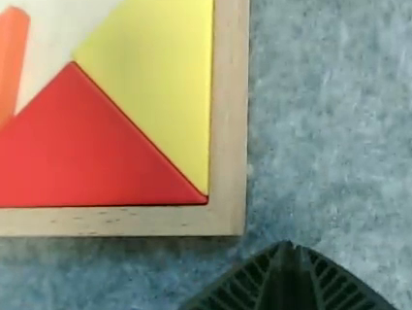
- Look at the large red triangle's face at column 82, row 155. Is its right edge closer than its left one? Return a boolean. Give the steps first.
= Normal (right, down, forward): (-0.35, -0.18, -0.92)
Result: True
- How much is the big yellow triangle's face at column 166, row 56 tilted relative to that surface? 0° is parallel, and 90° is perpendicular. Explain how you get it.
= Normal (right, down, forward): (-0.33, -0.19, -0.93)
Other normal: (-0.35, -0.18, -0.92)
Result: 2 degrees
